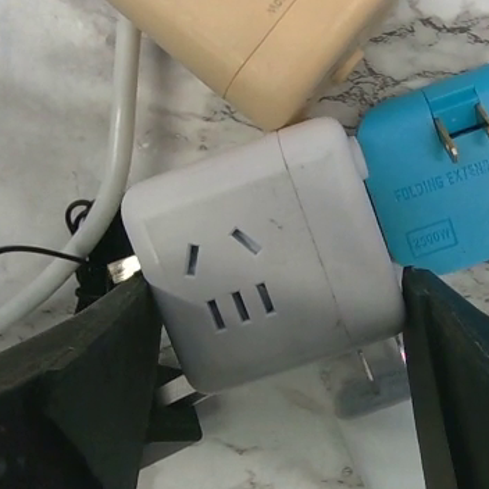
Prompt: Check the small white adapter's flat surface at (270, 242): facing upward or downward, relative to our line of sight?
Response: downward

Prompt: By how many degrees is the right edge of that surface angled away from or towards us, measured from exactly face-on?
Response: 3 deg towards us

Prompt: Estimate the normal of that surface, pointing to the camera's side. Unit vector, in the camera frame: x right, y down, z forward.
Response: x=-0.10, y=0.15, z=-0.98

